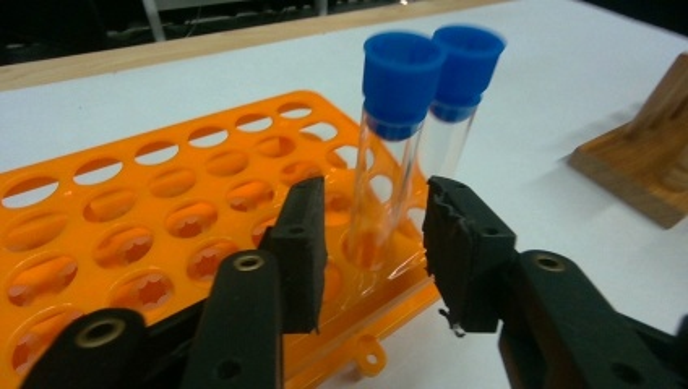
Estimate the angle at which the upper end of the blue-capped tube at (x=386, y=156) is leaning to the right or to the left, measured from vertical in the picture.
Right by 8°.
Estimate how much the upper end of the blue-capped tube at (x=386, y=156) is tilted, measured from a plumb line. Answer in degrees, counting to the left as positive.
2
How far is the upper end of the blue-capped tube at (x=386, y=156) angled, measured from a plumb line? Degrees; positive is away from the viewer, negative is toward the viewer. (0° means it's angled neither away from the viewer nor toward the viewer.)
-4
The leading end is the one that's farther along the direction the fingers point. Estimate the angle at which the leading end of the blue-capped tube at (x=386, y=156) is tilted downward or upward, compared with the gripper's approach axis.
Down by 59°.
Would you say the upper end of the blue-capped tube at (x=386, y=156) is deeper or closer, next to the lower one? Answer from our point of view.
Closer.
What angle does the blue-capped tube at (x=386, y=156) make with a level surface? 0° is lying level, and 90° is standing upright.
86°.
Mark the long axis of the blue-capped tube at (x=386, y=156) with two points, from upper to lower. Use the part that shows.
(x=404, y=32) and (x=369, y=270)
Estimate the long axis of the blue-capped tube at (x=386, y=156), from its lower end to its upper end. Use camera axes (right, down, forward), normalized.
[0.02, -0.66, -0.75]
